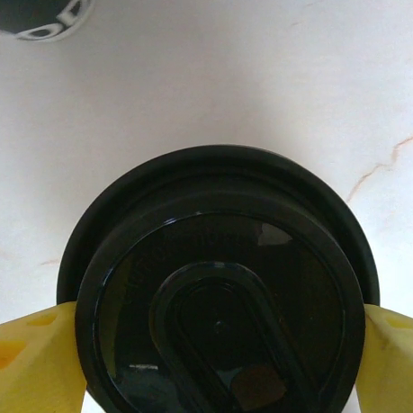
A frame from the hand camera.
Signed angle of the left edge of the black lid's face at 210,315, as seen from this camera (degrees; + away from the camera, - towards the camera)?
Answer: -4
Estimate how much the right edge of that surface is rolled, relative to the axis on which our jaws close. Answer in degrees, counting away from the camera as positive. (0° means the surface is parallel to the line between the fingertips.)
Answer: 5
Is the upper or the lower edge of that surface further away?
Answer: The lower edge
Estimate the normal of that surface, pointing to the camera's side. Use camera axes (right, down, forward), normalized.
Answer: x=0.05, y=0.15, z=-0.99
